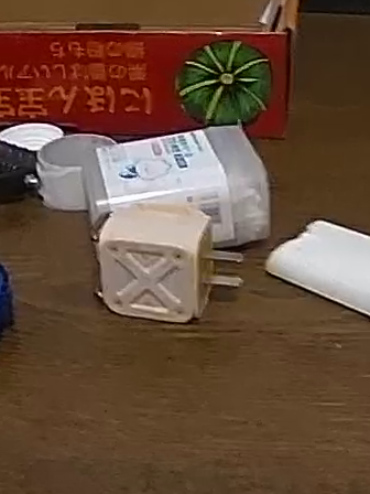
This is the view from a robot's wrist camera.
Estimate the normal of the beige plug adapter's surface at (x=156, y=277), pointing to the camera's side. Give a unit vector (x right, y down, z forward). (-0.24, 0.50, -0.83)
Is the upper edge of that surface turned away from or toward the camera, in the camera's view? toward
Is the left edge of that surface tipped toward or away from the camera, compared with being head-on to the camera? away
